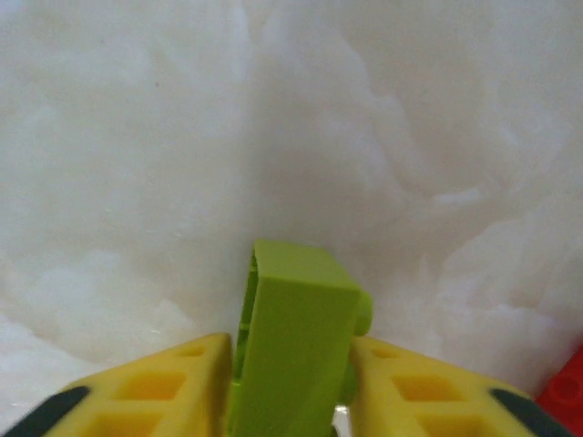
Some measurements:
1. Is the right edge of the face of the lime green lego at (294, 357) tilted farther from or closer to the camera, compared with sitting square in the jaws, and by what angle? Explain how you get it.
Normal (right, down, forward): x=0.12, y=0.12, z=-0.98
Line between the fingertips: x=1.00, y=0.01, z=0.01
Result: 7 degrees farther from the camera
